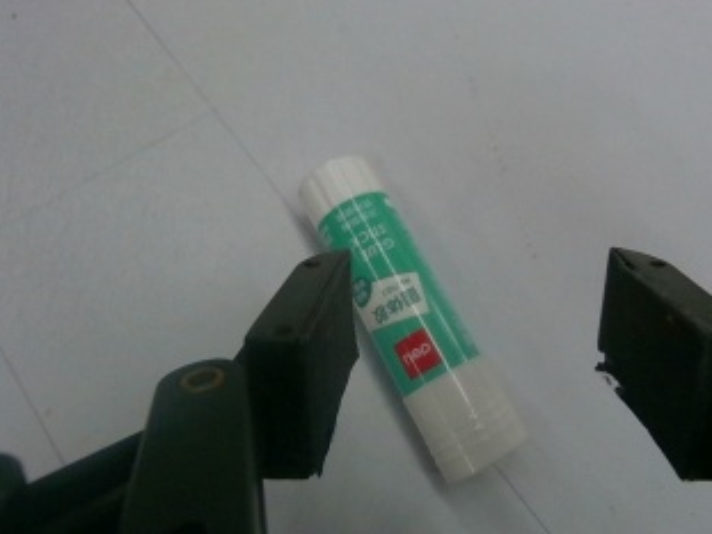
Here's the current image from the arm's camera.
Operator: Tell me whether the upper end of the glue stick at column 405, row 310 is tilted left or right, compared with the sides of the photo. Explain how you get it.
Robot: Ends: upper column 327, row 162; lower column 487, row 464
Result: Left.
